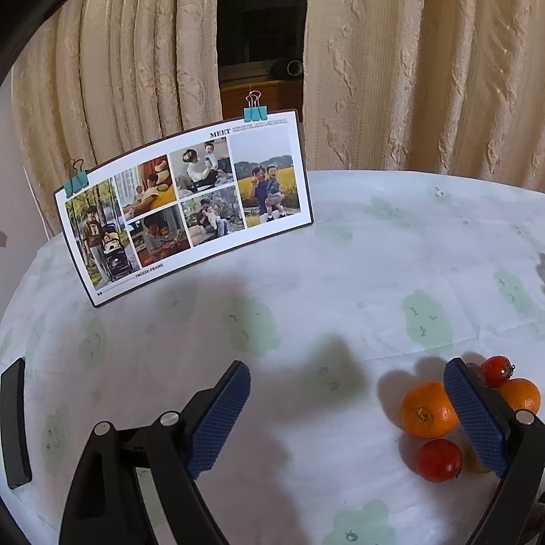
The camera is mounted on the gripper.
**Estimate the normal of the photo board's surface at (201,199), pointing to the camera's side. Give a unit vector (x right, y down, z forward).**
(0.30, 0.34, -0.89)

